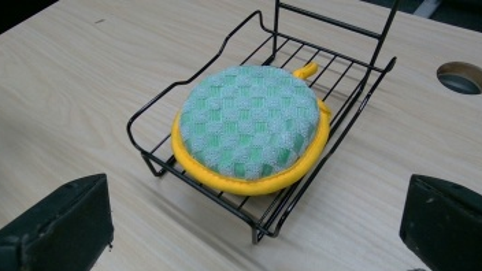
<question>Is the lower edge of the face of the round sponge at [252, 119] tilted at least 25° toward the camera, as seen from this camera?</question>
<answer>yes</answer>
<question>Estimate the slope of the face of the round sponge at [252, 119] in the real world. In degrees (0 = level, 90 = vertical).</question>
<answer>1°</answer>
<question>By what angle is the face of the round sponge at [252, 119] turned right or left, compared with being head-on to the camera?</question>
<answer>left by 3°</answer>
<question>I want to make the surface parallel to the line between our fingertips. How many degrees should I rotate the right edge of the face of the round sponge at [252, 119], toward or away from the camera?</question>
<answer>turn it away from the camera by 7°</answer>
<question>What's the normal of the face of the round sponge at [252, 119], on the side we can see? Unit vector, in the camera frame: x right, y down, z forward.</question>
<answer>(-0.07, -0.60, -0.80)</answer>
